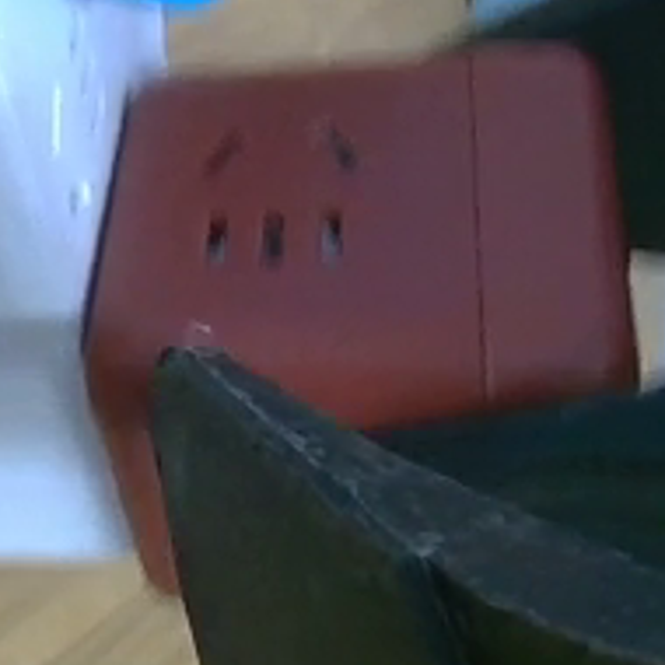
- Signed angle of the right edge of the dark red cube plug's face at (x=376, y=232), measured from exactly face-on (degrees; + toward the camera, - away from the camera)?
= 0
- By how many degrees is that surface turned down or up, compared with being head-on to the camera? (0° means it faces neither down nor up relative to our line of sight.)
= 43 deg up
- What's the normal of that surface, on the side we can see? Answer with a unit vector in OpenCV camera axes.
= x=-0.01, y=-0.63, z=-0.77
